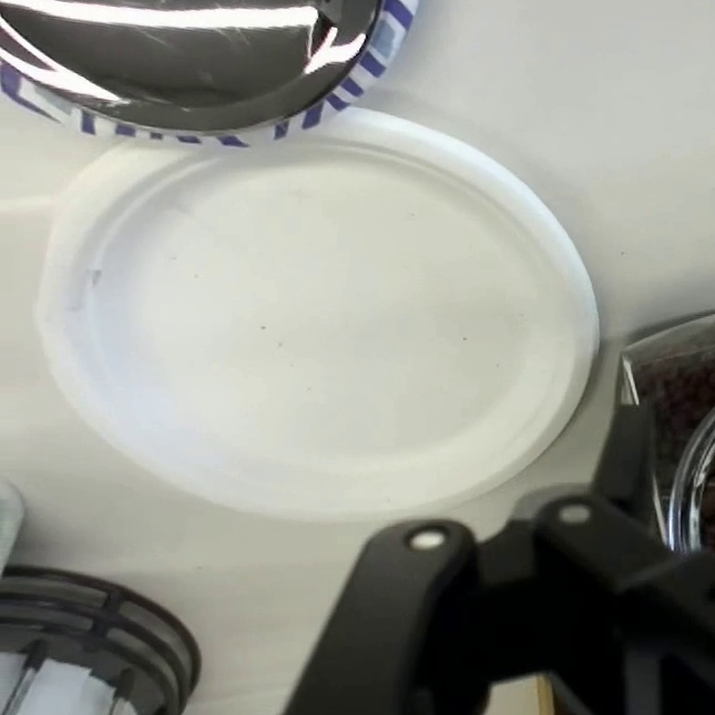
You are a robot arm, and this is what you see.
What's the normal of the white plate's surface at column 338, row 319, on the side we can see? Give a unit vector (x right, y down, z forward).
[-0.11, 0.57, -0.81]
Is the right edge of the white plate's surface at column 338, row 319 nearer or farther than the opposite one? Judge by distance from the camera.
Nearer
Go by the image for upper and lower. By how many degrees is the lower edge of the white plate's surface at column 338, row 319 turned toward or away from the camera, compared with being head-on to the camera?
Away by 33 degrees
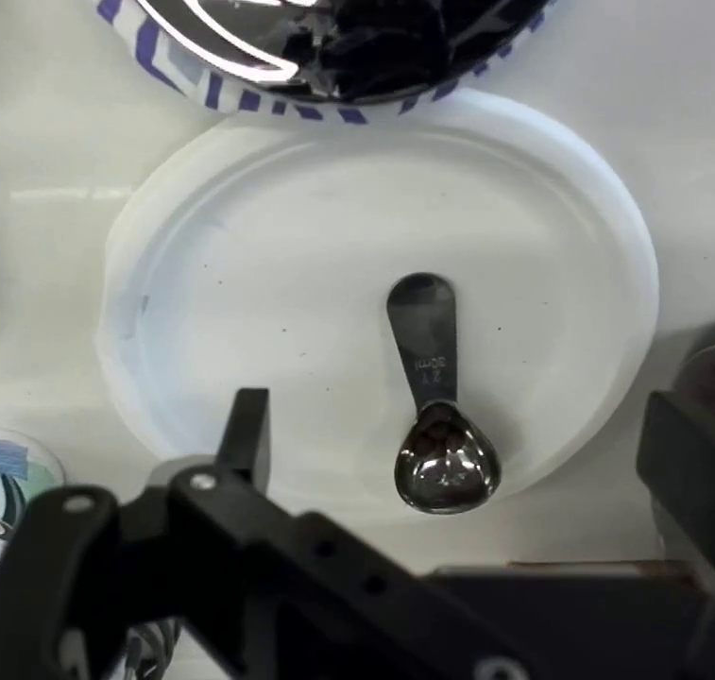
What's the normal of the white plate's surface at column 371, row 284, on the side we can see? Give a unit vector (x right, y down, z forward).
[0.03, 0.59, -0.81]
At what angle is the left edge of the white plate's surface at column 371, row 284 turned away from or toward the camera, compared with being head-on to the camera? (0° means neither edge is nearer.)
Toward by 3 degrees
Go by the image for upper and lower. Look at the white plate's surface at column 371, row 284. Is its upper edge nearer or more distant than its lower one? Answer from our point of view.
Nearer
